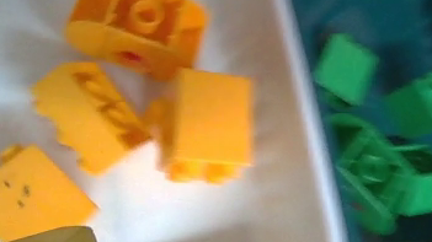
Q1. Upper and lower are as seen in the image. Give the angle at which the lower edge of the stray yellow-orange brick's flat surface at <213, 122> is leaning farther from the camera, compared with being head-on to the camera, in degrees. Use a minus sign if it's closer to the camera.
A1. -14

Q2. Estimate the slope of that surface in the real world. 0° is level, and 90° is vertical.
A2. 1 deg.

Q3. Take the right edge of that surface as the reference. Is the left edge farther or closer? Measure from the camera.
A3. Closer.

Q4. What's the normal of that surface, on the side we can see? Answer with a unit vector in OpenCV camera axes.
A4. (0.30, -0.24, -0.92)

